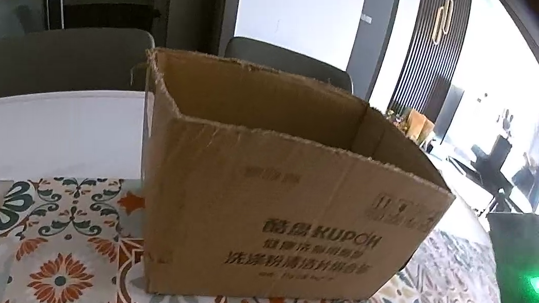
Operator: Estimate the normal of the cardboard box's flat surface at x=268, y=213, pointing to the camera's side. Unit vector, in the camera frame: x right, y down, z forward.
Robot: x=0.29, y=0.53, z=-0.80
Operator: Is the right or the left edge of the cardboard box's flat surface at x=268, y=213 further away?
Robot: The right edge
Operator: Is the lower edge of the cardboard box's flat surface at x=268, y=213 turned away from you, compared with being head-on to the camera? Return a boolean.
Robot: True
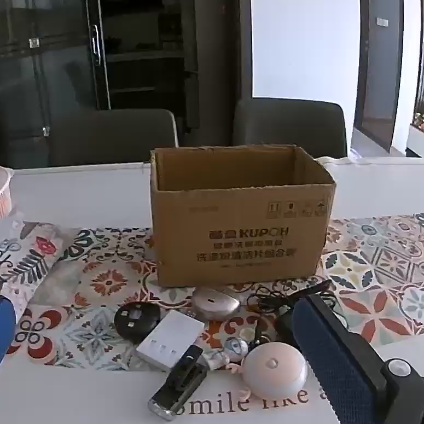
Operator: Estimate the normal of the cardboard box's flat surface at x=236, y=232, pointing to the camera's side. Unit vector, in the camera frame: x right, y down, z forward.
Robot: x=0.10, y=0.52, z=-0.85
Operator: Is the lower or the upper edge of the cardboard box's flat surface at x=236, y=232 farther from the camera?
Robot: The lower edge
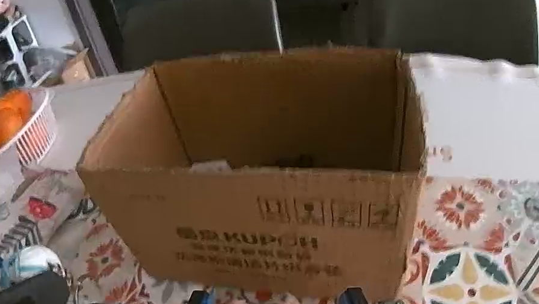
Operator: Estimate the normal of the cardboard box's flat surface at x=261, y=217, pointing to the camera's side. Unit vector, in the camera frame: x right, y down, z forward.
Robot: x=-0.21, y=0.66, z=-0.72
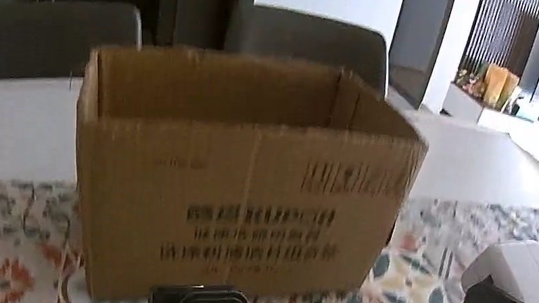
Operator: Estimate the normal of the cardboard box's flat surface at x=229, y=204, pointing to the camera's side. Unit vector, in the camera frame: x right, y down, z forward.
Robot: x=0.23, y=0.53, z=-0.82
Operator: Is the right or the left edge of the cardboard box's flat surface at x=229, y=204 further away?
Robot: The right edge
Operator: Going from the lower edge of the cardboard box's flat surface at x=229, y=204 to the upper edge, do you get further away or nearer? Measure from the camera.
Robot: Nearer
